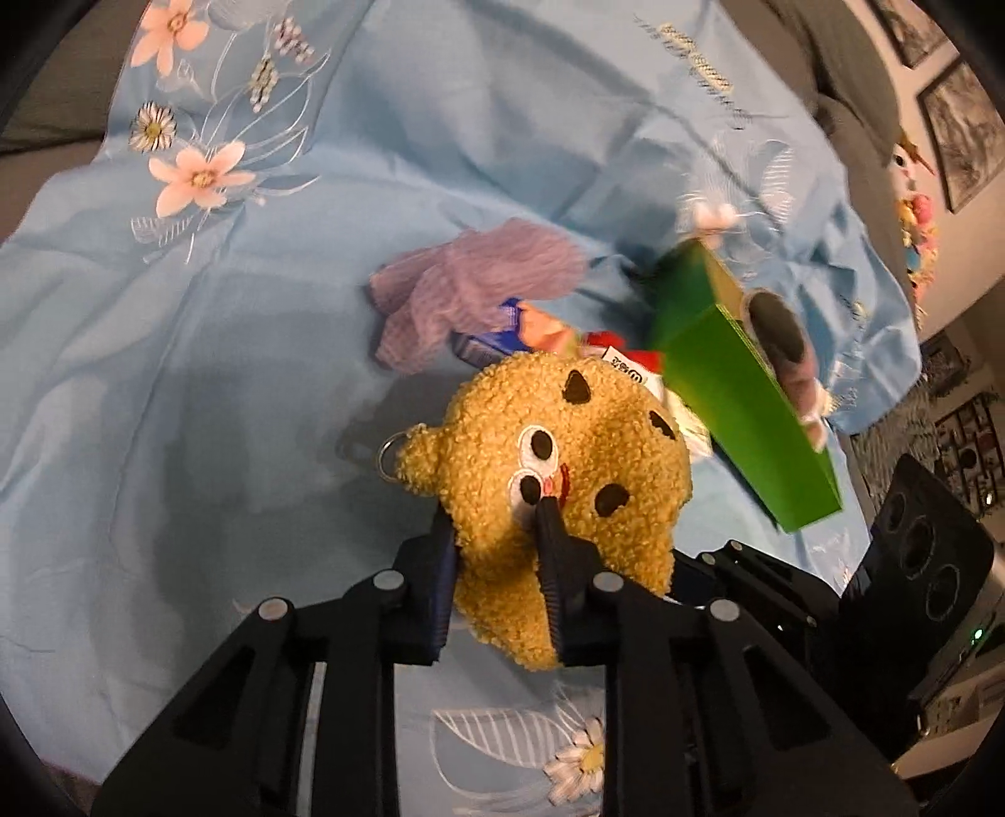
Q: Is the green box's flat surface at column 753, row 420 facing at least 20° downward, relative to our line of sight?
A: Yes.
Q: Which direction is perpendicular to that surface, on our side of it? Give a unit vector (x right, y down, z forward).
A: [-0.39, 0.62, -0.68]
